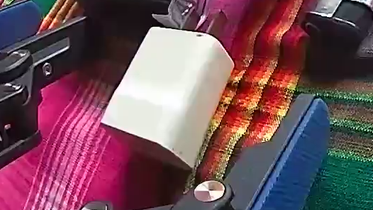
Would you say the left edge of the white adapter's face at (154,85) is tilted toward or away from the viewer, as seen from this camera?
away
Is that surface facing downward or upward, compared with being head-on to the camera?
up
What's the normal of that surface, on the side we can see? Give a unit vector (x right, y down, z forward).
[-0.46, -0.51, -0.73]
